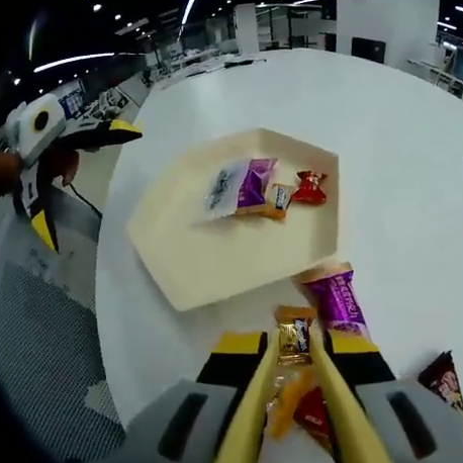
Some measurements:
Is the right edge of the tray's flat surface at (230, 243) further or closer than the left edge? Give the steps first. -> Normal (right, down, forward): x=-0.30, y=-0.57, z=-0.77
Result: Closer.
